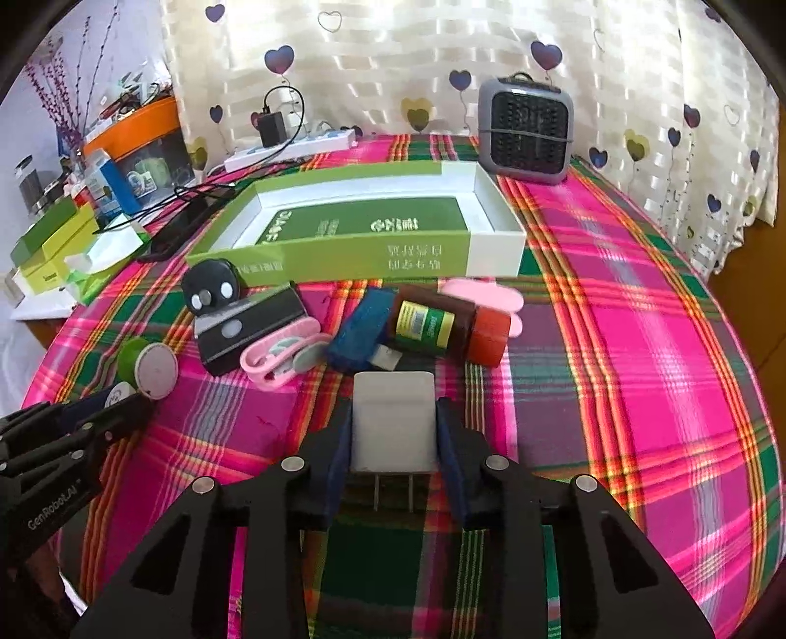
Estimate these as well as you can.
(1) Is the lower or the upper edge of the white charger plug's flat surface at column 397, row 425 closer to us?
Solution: The lower edge.
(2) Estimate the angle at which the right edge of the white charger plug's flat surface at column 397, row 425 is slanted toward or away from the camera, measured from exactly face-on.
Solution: 3 deg toward the camera.
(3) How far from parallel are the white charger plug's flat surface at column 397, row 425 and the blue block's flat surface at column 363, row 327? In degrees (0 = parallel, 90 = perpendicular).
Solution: 10 deg.
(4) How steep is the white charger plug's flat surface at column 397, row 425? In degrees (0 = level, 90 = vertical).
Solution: 11 deg.
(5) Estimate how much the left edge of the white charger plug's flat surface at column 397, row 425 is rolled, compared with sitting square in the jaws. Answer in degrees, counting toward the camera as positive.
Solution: -4
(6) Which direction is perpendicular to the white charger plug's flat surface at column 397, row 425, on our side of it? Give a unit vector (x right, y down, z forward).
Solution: x=-0.06, y=-0.54, z=-0.84
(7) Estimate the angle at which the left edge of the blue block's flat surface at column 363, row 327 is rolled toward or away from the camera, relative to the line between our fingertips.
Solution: 4 deg away from the camera.
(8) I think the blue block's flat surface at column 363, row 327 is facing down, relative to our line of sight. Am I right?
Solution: No.
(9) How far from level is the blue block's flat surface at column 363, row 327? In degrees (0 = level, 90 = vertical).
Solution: 1 deg.
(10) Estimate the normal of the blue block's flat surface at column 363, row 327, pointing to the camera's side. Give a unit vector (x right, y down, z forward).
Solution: x=-0.06, y=-0.68, z=-0.73
